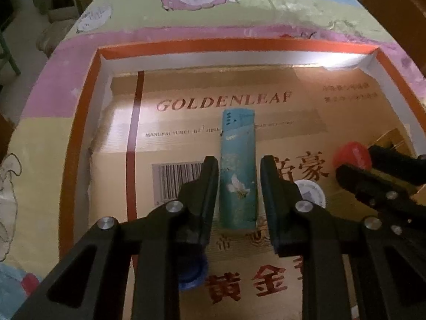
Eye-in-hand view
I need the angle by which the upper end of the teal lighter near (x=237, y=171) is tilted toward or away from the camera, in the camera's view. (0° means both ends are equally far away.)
20° away from the camera
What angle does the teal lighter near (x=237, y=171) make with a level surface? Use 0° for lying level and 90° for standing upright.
7°
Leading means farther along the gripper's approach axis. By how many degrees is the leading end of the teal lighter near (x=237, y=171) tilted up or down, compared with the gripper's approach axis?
39° up
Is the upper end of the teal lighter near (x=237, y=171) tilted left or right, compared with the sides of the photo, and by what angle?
1° left
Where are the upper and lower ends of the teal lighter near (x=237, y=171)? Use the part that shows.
(x=236, y=108) and (x=238, y=233)
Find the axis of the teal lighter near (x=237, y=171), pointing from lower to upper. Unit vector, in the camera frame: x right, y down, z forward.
[0.04, -0.93, 0.36]
